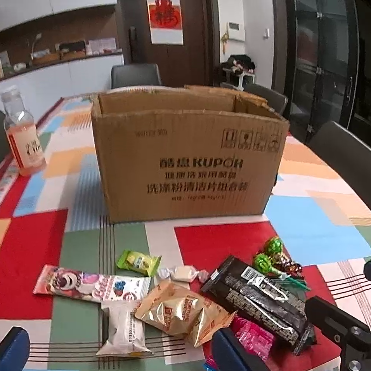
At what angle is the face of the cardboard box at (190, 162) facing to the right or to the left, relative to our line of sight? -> 17° to the right.
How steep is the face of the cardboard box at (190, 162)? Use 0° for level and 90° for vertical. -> 89°.
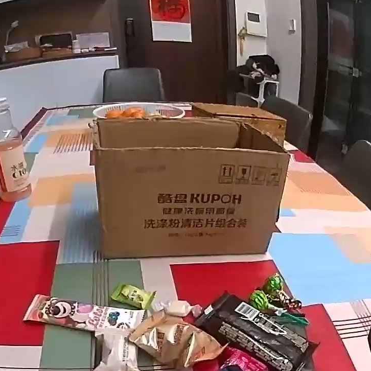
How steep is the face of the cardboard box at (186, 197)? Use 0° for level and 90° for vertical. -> 89°.
